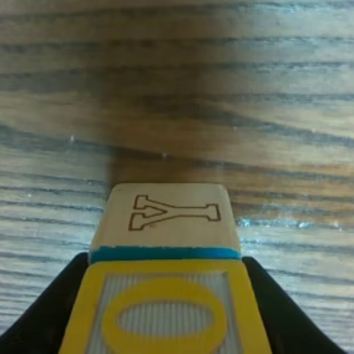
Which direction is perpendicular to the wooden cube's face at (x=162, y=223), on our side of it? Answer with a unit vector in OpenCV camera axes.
[0.00, -0.91, -0.42]

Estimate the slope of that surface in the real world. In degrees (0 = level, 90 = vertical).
88°

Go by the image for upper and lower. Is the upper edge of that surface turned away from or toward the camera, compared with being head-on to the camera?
away

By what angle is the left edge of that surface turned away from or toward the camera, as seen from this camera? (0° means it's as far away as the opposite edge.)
1° away

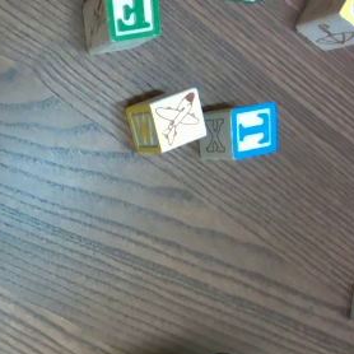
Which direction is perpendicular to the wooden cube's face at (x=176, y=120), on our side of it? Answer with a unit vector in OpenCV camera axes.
[0.56, 0.06, -0.83]

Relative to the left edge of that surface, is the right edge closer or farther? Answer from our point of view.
farther

